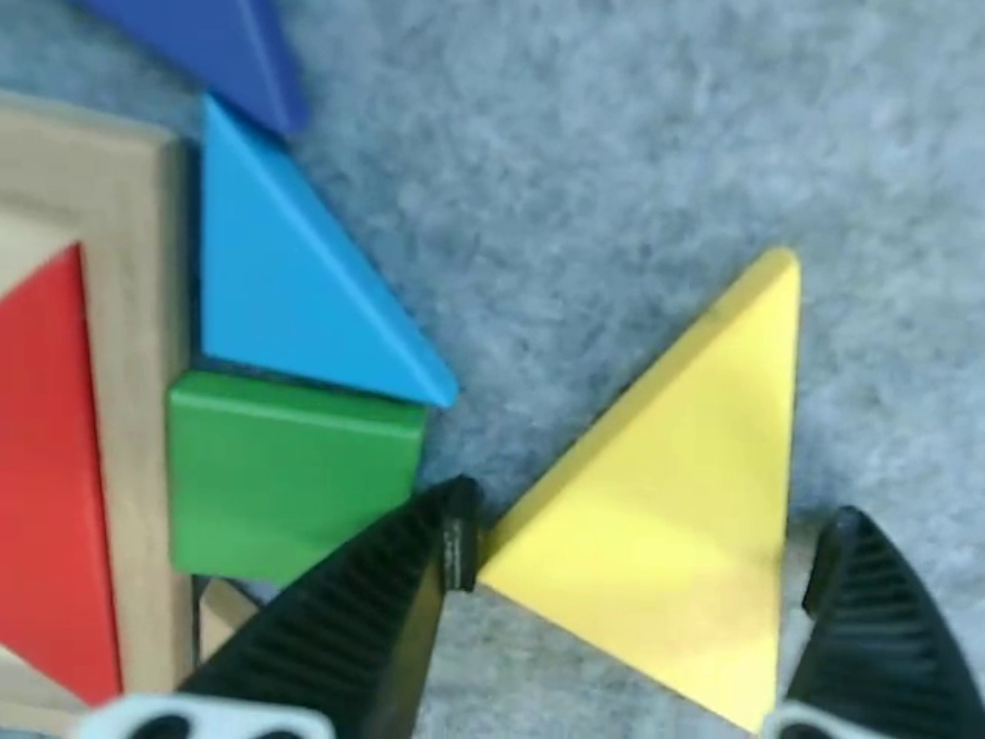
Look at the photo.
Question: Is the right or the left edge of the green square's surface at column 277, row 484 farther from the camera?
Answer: the left edge

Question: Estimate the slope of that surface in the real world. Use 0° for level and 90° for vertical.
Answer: 1°

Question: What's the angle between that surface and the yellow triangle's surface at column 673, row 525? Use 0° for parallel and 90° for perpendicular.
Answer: 2°

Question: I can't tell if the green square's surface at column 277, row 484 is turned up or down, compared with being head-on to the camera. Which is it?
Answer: down

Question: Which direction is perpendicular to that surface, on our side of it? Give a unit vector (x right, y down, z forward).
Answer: [-0.07, 0.49, -0.87]

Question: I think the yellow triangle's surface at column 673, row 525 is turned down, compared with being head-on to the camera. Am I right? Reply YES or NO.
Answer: YES

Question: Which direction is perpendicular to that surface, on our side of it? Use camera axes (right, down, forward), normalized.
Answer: [-0.04, 0.49, -0.87]

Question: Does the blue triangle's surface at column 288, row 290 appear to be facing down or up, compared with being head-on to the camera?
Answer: down

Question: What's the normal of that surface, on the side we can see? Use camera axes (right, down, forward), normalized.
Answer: [-0.06, 0.48, -0.88]

